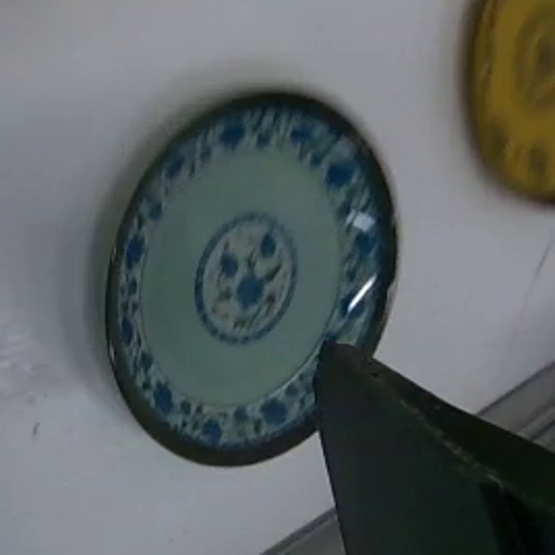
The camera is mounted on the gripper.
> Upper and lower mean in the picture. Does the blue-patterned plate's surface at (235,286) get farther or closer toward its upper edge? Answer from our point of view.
Closer
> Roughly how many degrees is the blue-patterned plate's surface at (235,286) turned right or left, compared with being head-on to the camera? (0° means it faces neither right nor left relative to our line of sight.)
Right by 42°
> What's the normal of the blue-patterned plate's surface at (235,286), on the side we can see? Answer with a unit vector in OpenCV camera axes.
[0.69, 0.17, -0.70]
